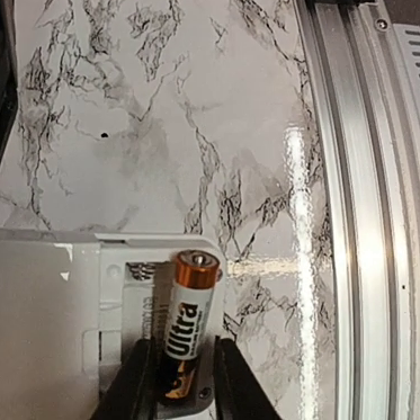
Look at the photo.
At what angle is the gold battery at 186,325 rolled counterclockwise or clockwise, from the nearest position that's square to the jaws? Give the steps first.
Ends: upper 198,250; lower 173,400
Axis, lower to upper (right, down, forward): x=0.14, y=-0.94, z=-0.31
Fingers: x=-0.06, y=-0.53, z=0.85
Result: clockwise by 9°
